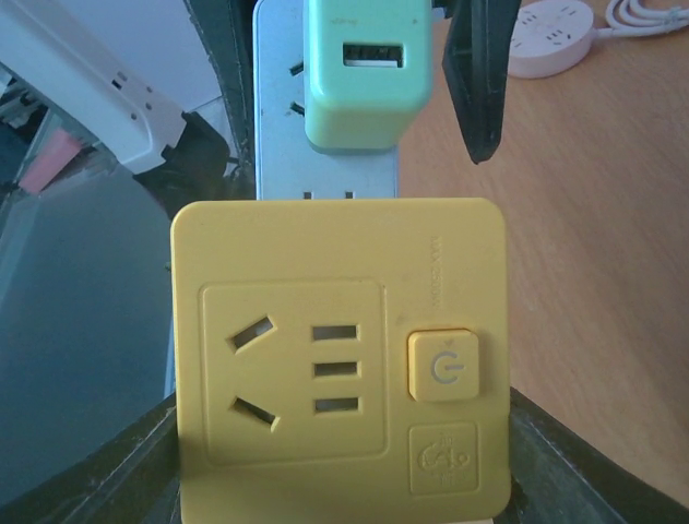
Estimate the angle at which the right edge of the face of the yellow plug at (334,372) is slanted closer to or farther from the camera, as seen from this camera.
5 deg farther from the camera
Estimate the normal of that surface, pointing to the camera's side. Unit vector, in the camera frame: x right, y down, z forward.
x=0.11, y=0.00, z=-0.99
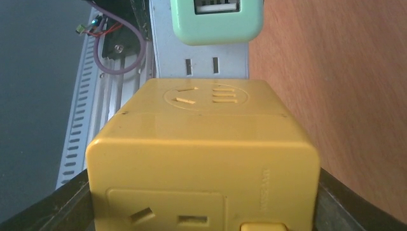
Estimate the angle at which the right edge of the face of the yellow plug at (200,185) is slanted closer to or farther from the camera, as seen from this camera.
3 deg closer to the camera
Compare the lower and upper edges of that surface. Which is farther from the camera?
The lower edge
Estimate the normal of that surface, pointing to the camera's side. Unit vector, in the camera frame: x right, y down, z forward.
x=-0.03, y=0.39, z=-0.92
